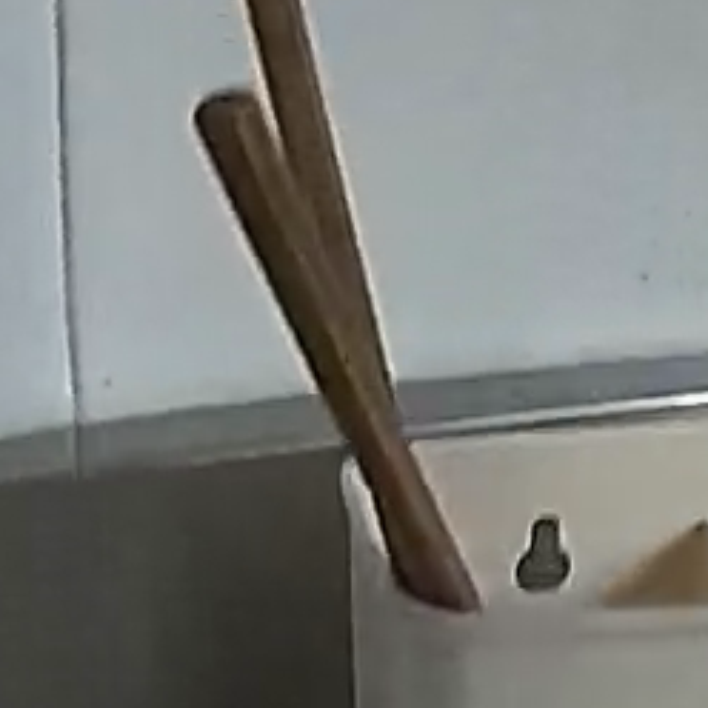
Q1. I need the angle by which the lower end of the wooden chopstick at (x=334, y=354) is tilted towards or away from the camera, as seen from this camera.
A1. Away by 41 degrees

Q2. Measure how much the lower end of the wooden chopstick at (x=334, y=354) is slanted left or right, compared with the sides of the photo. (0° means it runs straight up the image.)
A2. Right by 25 degrees

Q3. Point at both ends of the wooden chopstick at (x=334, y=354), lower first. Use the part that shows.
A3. (x=459, y=615) and (x=213, y=92)

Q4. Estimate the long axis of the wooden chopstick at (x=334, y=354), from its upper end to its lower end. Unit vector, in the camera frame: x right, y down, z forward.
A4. x=0.33, y=0.70, z=0.64

